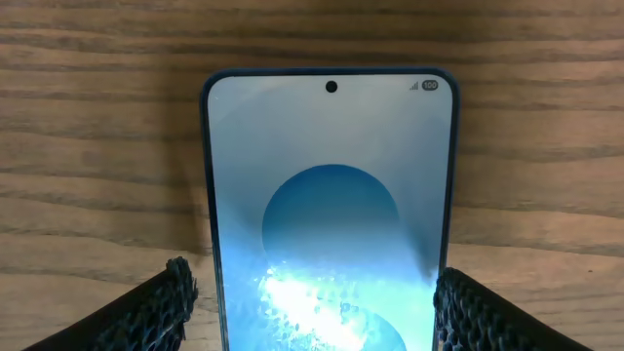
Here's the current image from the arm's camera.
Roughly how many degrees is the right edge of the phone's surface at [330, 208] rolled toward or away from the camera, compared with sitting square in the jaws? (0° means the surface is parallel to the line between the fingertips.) Away by 2°.
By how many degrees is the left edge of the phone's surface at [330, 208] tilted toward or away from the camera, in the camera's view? Toward by 5°.
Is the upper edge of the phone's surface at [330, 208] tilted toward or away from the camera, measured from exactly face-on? Toward.
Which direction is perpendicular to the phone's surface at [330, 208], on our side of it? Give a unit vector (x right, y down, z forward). x=0.02, y=0.20, z=-0.98
